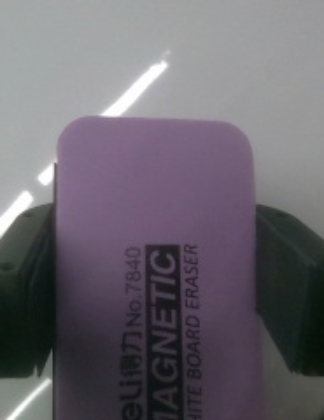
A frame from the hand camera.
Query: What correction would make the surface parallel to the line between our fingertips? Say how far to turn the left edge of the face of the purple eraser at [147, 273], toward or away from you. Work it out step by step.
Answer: Normal (right, down, forward): [0.20, -0.16, -0.97]
Line between the fingertips: [0.99, 0.00, 0.12]
Result: Turn it 5° away from me
